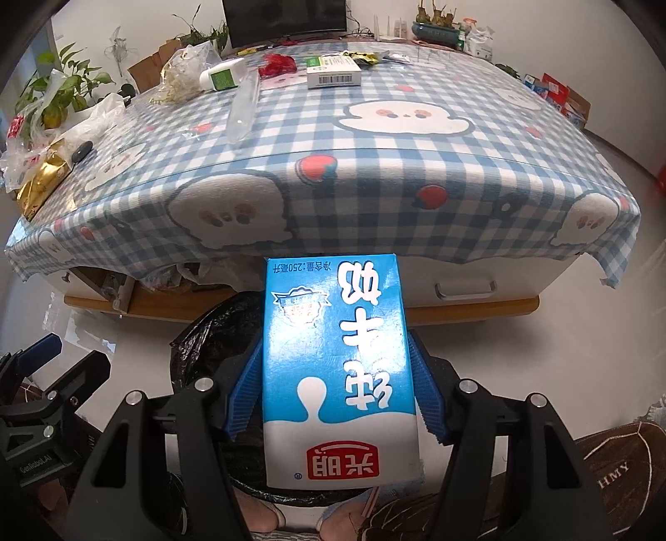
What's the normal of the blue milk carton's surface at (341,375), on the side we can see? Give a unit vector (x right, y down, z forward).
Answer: x=-0.01, y=-0.47, z=-0.88
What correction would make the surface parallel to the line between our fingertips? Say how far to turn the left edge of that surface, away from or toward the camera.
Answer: Turn it away from the camera by 1°
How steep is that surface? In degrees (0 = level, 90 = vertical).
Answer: 4°
